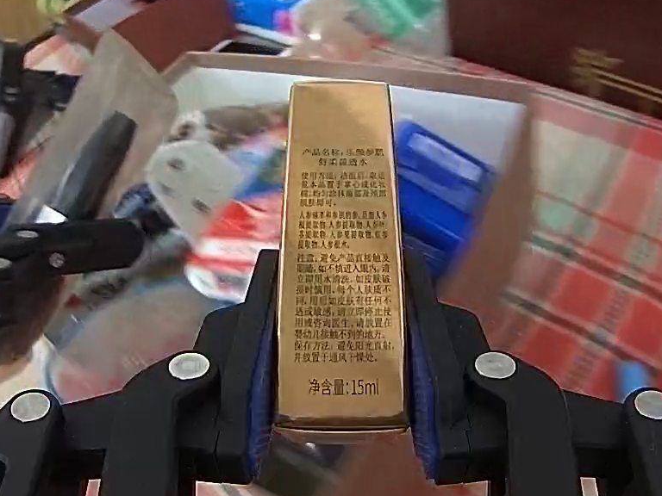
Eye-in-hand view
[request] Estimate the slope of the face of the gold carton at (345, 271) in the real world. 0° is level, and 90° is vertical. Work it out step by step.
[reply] Normal (right, down, forward): x=-0.08, y=-0.41, z=-0.91
Up: x=-0.24, y=-0.62, z=-0.75
Result: 18 deg.
